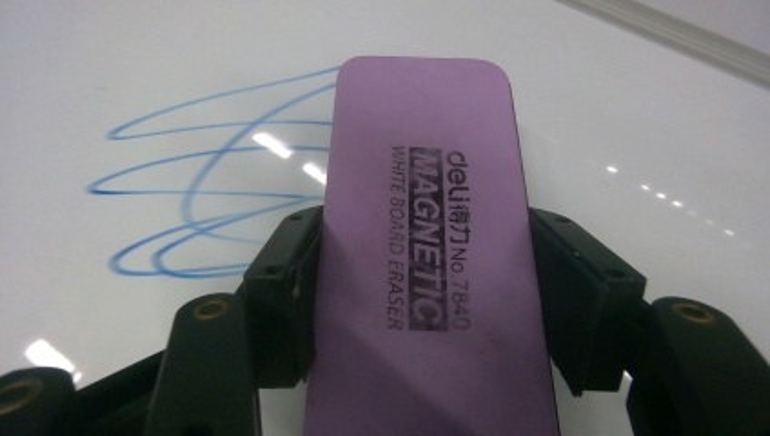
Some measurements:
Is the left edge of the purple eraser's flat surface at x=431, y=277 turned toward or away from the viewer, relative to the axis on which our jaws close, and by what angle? 1° away
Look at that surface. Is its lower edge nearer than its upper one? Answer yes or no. Yes
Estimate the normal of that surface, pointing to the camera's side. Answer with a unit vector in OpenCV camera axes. (0.00, -0.33, -0.95)
